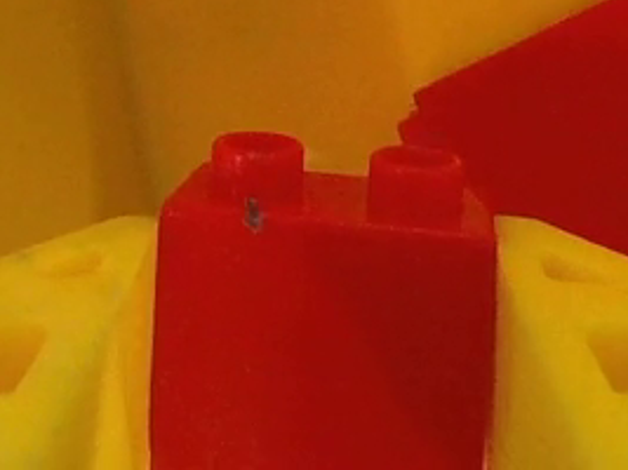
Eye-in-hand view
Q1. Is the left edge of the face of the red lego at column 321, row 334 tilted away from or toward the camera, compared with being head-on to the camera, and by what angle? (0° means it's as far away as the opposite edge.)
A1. 5 degrees away

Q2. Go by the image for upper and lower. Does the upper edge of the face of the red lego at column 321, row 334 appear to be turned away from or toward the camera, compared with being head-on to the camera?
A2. Toward

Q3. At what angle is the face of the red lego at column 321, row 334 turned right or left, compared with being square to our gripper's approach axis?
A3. 4 degrees left

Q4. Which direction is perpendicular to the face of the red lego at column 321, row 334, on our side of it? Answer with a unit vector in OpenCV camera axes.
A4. x=-0.08, y=0.34, z=-0.94

